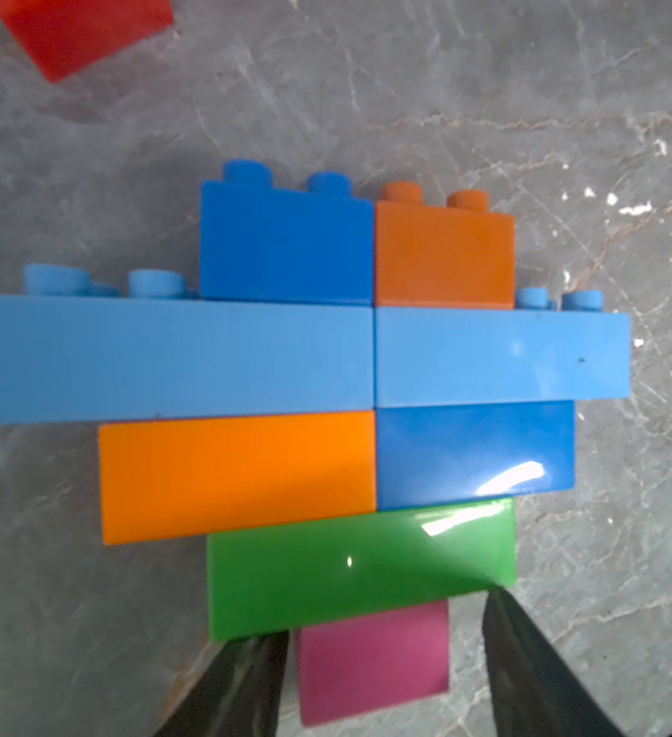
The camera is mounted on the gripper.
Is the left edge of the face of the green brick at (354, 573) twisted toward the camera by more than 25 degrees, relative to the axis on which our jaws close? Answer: No.
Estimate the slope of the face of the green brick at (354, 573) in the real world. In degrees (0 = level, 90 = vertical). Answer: 1 degree.
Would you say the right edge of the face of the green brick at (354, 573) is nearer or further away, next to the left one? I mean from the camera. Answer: Further away.
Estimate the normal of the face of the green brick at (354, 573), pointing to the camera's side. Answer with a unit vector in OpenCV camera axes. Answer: (0.15, 0.02, -0.99)
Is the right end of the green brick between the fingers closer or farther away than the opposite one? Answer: Farther away.
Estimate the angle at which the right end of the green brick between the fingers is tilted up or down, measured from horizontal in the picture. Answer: 11 degrees up.
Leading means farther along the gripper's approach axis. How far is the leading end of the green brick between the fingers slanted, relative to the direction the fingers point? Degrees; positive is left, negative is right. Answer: -75
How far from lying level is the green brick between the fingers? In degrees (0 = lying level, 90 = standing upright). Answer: 1 degree.
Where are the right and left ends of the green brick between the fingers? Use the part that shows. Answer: (521, 536) and (207, 598)
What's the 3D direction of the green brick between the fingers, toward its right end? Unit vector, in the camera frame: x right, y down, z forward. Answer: (0.99, -0.07, 0.15)
